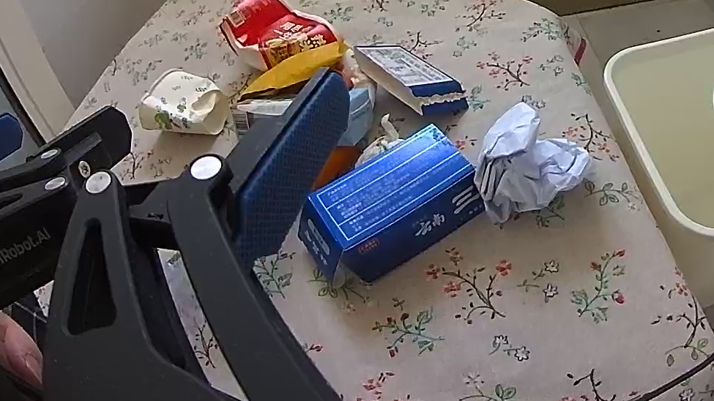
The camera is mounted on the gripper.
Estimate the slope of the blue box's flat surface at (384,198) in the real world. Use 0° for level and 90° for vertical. 2 degrees
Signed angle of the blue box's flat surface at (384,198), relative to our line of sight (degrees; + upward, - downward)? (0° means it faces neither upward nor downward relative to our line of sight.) 36
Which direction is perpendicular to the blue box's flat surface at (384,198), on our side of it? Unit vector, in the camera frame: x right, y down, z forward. (-0.28, -0.57, -0.77)
